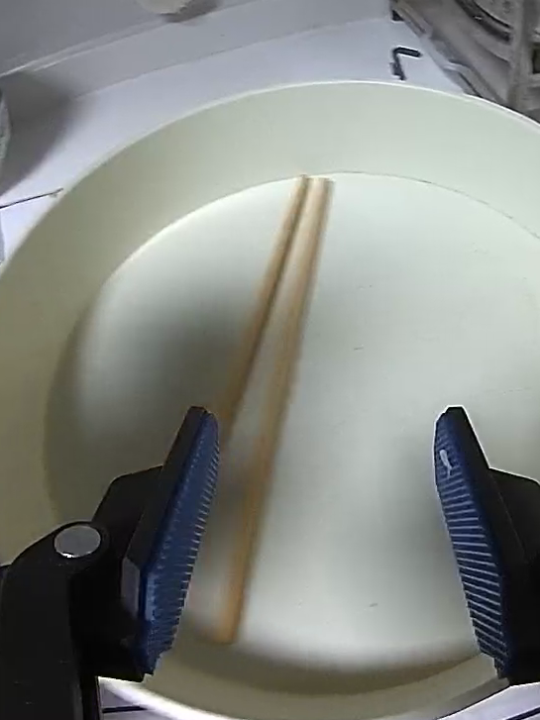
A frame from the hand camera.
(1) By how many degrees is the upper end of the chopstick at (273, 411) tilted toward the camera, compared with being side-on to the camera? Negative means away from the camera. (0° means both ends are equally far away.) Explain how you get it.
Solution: Ends: upper (324, 178); lower (225, 643)
Axis, lower to upper (right, down, forward): x=0.20, y=-0.86, z=0.48
Result: -28
